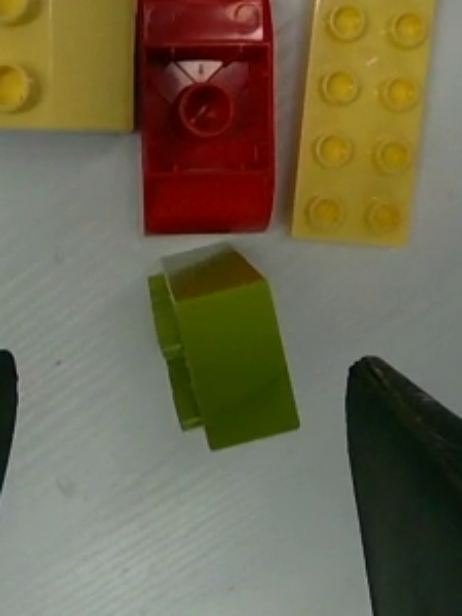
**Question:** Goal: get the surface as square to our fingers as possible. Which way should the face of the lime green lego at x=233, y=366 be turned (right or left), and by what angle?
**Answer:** Turn it 6° left

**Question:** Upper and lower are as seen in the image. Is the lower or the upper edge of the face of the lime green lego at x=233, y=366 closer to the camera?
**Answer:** The upper edge

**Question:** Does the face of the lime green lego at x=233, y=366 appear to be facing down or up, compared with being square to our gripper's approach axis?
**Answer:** Up

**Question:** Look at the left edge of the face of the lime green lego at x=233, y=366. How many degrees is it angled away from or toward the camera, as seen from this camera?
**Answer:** 6° toward the camera

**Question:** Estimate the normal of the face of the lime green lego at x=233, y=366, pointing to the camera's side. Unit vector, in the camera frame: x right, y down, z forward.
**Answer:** [0.11, 0.13, -0.99]

